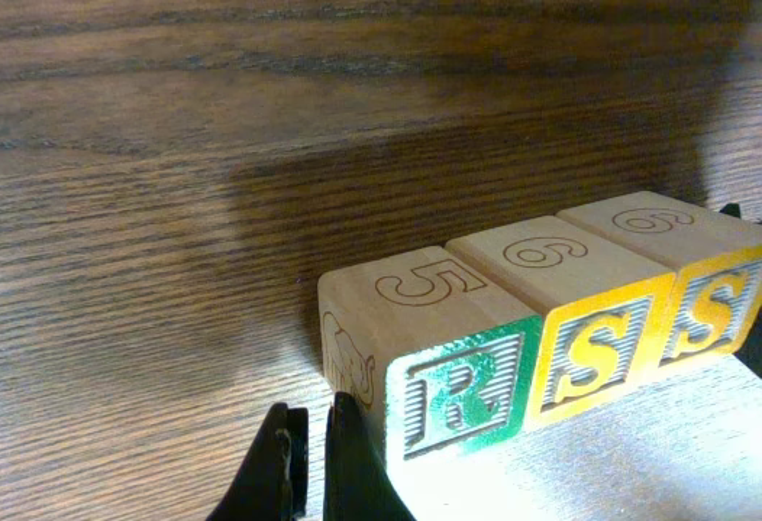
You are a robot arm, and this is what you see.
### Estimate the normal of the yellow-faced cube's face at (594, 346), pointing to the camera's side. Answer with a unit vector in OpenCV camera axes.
[0.46, 0.40, -0.79]

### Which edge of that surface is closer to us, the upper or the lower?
the upper edge

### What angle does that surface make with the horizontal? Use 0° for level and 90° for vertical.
1°

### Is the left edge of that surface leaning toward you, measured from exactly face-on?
yes

